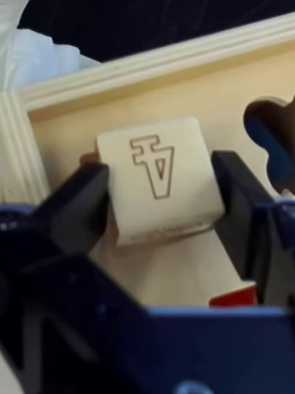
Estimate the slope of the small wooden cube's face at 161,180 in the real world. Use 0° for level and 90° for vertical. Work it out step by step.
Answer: Normal (right, down, forward): (0.10, -0.10, -0.99)
Up: (0.22, -0.24, -0.95)
Result: 11 degrees
